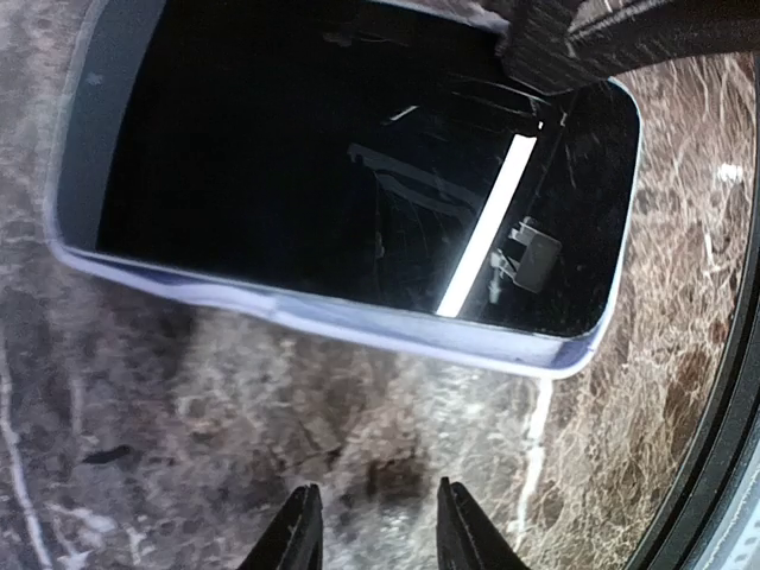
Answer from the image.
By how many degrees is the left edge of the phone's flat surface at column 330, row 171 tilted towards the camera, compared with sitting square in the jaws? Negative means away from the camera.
5
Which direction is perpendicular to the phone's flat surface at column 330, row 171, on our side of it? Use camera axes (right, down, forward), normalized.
x=0.09, y=0.04, z=-0.99
